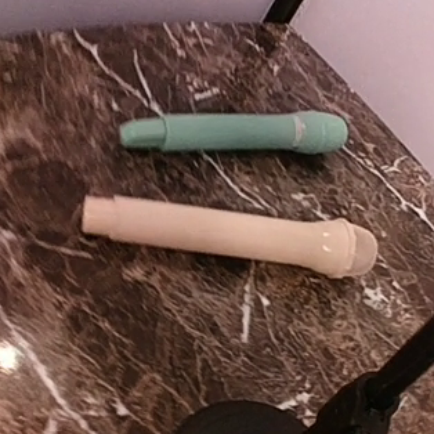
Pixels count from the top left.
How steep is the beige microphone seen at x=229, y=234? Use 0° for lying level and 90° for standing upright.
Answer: 4 degrees.
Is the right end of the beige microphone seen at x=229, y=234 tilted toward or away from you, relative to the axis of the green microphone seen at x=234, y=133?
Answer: Toward me.
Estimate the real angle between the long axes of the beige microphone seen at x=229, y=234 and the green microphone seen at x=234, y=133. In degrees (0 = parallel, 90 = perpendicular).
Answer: 17 degrees.
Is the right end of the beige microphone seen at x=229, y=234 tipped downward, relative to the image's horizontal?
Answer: Yes.
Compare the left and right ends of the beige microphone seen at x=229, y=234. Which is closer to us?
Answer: The left end.
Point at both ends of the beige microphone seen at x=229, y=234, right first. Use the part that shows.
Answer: x=376, y=255 and x=82, y=212
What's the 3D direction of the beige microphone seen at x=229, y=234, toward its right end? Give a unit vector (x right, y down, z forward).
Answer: [0.95, 0.15, 0.26]
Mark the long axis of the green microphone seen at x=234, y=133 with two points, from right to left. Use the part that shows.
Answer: x=347, y=134 and x=120, y=135
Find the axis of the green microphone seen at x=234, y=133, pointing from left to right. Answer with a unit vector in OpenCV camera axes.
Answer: [0.90, -0.09, 0.43]
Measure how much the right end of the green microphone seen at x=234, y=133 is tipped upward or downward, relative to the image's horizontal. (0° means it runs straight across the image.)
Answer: 0 degrees.
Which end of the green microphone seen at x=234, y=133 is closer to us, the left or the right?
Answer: The left end.
